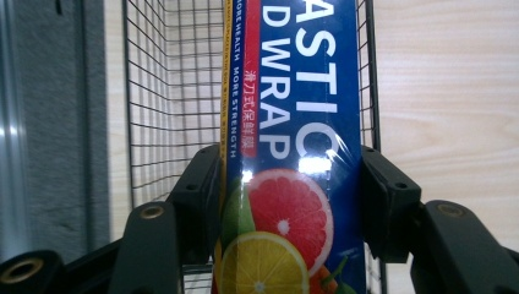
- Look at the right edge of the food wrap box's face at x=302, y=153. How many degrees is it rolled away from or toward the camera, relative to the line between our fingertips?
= away by 2 degrees
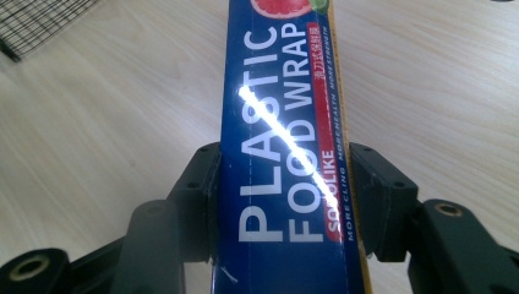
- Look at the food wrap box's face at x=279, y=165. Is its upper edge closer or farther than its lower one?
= farther
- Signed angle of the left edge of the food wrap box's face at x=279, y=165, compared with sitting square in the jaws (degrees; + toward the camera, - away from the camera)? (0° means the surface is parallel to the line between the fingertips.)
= -10
